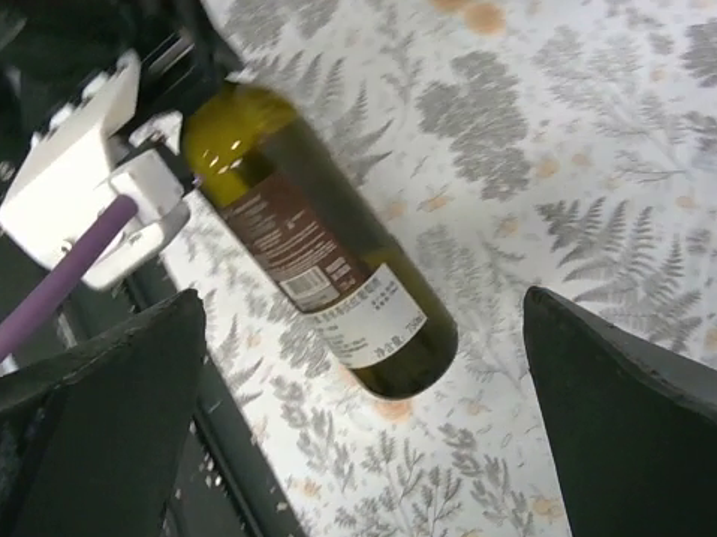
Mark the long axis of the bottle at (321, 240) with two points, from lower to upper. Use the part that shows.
(429, 385) and (211, 92)
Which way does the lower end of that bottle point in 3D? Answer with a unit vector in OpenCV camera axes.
[0.57, 0.77, 0.29]
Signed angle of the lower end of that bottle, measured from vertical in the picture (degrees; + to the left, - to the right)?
-37
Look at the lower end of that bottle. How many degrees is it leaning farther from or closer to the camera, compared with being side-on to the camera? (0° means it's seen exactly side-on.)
14 degrees farther.
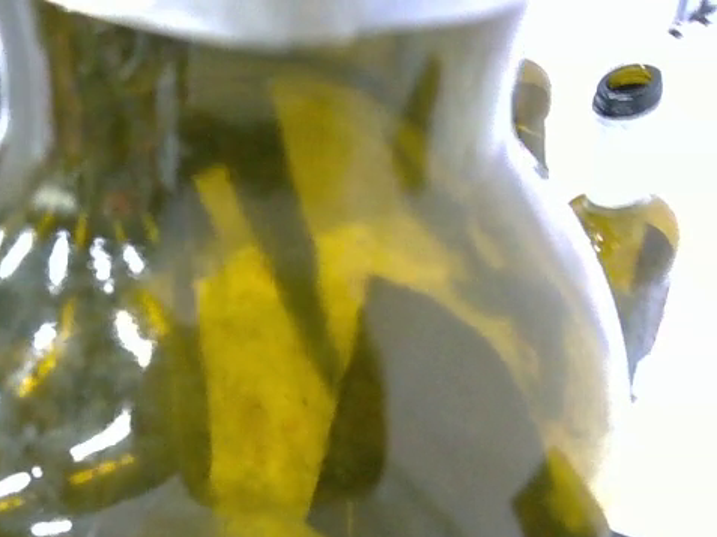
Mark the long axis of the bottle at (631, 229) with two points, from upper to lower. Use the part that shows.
(611, 69) and (649, 380)
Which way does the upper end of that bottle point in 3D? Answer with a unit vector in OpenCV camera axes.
[-0.39, -0.70, -0.61]
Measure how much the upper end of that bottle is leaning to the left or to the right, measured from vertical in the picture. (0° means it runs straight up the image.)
7 degrees left.
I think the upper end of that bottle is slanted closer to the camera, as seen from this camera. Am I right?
Yes.
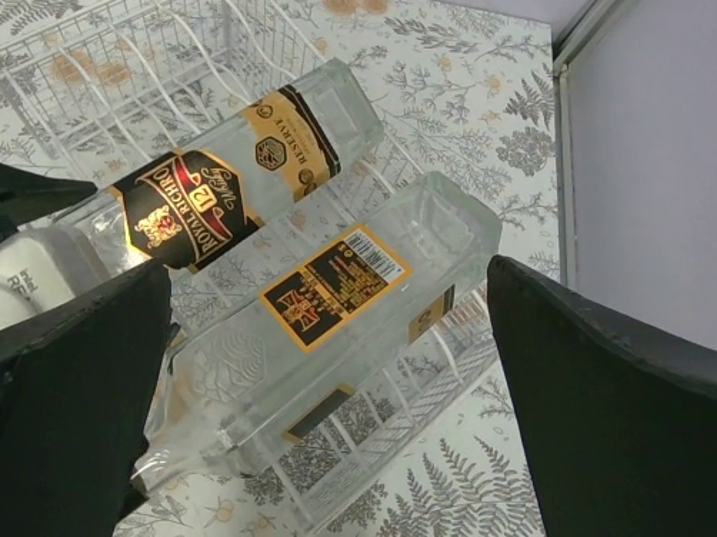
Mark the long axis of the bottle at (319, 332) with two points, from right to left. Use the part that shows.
(484, 202) and (135, 476)
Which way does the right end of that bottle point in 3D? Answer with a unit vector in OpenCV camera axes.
[0.76, -0.58, 0.30]
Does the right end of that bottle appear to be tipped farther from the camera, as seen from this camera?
Yes.
